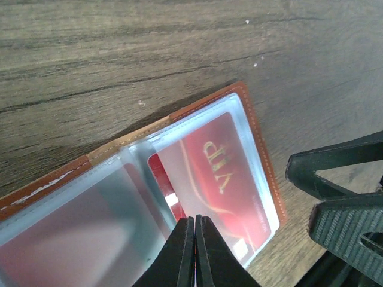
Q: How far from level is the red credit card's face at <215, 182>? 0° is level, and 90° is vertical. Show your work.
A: Normal (right, down, forward): (0.54, 0.03, -0.84)
Up: (0.53, 0.02, -0.85)
Result: 1 deg
